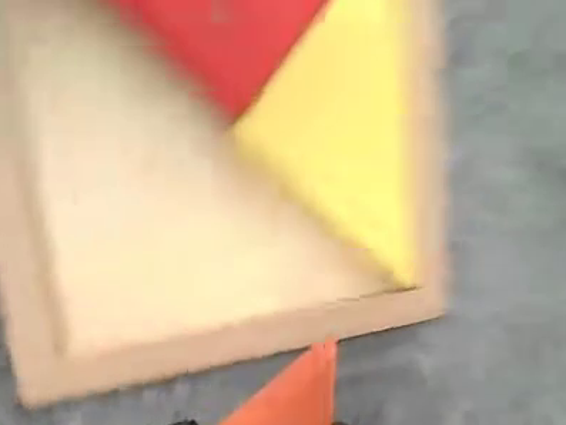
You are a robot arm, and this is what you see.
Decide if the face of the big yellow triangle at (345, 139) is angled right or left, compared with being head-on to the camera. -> right
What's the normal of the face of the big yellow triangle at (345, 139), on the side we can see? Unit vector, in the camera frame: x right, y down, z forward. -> [0.41, 0.00, -0.91]
